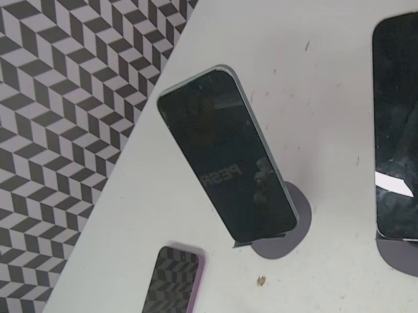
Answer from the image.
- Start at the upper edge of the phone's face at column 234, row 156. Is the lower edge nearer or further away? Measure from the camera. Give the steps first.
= Normal (right, down, forward): [-0.33, 0.45, -0.83]
Result: further away
